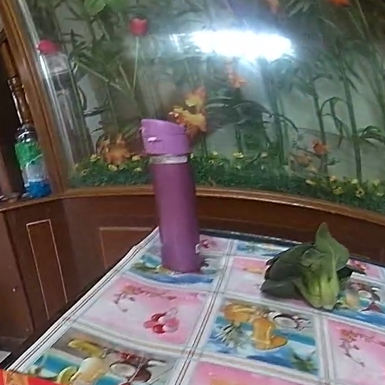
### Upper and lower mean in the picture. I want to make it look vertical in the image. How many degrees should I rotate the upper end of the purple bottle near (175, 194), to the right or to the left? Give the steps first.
Ends: upper (162, 118); lower (182, 272)
Result: turn it 7 degrees to the right

